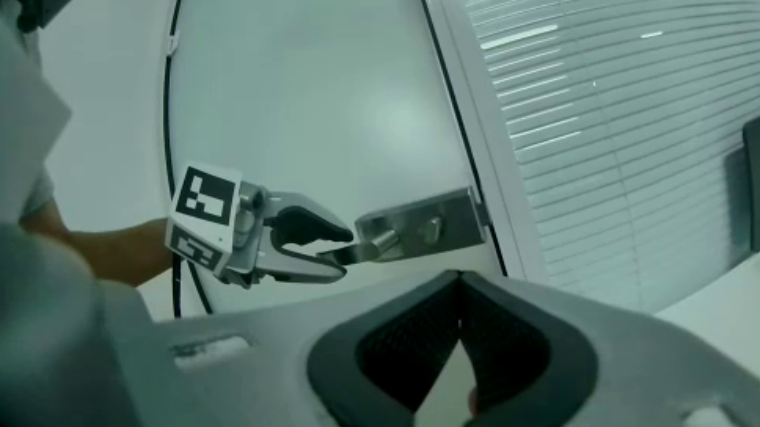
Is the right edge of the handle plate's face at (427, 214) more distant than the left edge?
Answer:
No
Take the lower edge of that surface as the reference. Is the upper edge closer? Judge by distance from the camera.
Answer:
Yes
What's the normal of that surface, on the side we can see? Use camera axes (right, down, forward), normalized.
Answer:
(-0.49, 0.21, -0.84)
